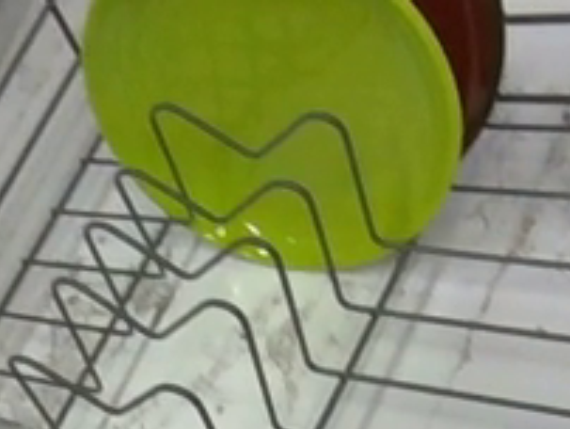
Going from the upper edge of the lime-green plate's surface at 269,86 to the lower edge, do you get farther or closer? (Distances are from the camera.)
Farther

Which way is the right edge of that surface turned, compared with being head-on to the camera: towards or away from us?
Towards

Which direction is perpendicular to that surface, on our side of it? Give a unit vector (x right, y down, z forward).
[-0.41, 0.60, -0.69]

